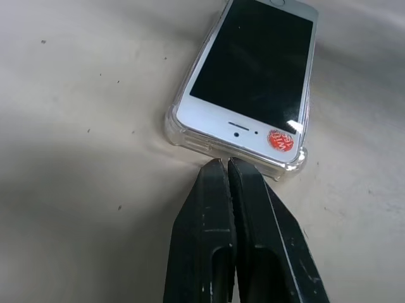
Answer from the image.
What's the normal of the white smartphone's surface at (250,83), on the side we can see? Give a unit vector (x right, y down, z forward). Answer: [0.15, -0.44, -0.89]
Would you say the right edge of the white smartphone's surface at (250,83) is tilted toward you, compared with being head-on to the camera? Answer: no
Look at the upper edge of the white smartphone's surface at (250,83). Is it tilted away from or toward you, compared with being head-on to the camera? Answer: away from me
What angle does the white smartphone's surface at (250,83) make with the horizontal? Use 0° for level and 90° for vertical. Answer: 4°
